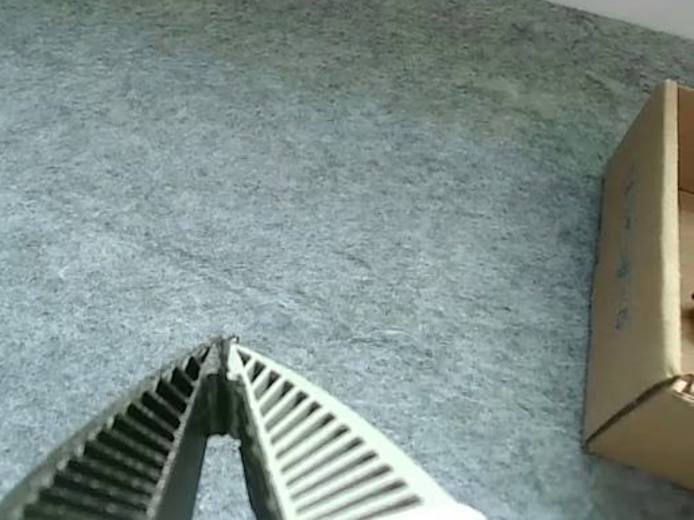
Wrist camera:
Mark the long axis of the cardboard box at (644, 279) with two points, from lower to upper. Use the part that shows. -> (631, 475) and (655, 82)
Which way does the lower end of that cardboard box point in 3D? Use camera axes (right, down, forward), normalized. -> (-0.31, 0.74, -0.60)
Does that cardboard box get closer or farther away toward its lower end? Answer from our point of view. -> Closer.
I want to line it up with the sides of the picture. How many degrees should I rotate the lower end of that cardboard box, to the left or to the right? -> Turn it right by 3 degrees.
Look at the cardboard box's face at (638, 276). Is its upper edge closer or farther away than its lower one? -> Farther away.
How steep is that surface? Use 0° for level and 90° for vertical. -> 88 degrees.
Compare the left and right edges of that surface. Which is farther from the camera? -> Left.
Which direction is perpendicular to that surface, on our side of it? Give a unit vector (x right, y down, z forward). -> (-0.94, -0.33, 0.06)
